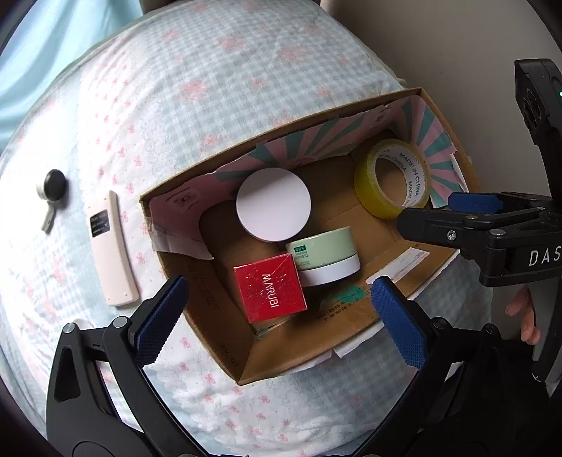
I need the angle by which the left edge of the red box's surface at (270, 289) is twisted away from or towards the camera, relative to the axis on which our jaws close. Towards the camera by 3 degrees.
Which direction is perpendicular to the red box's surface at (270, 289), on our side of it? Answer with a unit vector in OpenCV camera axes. [0.06, -0.07, -1.00]
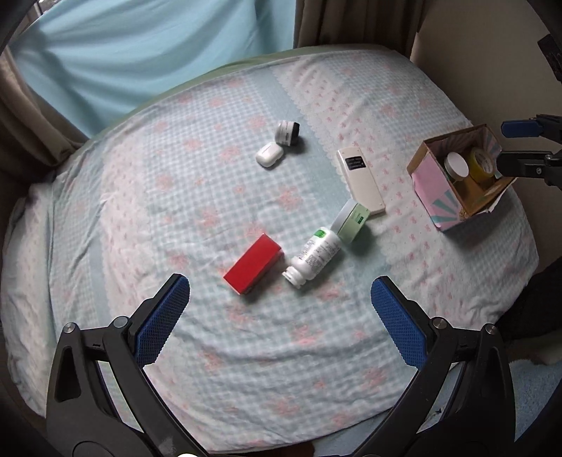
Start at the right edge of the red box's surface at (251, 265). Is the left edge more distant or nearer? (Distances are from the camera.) More distant.
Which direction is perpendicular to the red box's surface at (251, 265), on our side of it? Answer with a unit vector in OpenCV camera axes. [-0.08, -0.29, -0.95]
